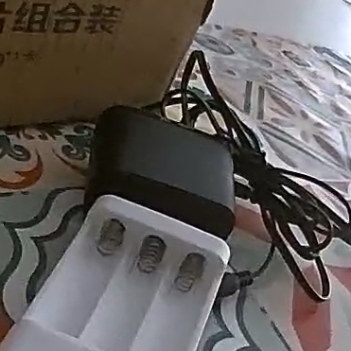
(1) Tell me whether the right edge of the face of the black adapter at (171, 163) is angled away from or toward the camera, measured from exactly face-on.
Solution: Away.
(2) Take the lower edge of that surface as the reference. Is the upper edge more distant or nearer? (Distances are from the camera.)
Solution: More distant.
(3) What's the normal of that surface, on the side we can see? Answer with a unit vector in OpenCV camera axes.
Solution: (0.38, -0.72, -0.58)
